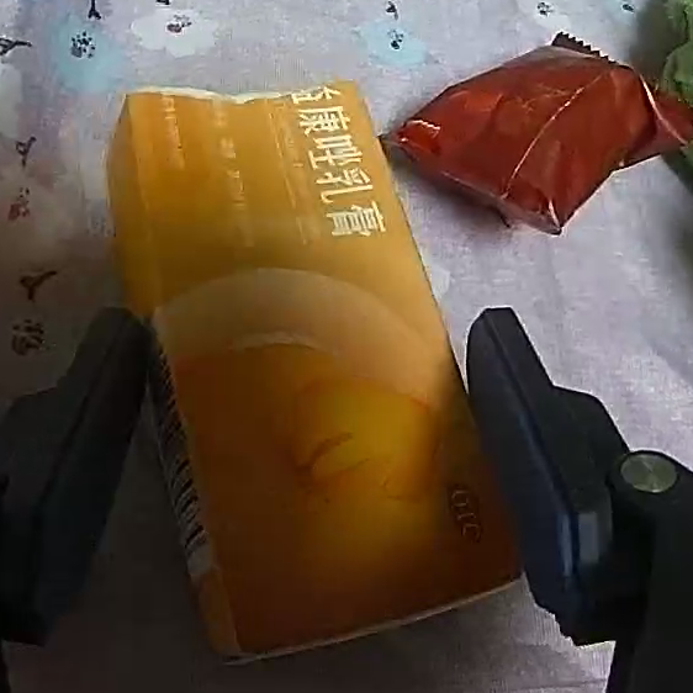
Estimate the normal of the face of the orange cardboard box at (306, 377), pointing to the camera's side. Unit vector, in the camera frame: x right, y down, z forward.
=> (0.20, -0.38, -0.90)
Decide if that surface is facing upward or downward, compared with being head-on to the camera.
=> Upward.
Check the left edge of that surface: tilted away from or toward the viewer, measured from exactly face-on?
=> Toward the viewer.
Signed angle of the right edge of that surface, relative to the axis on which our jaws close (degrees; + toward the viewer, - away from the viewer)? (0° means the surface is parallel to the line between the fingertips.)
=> -8
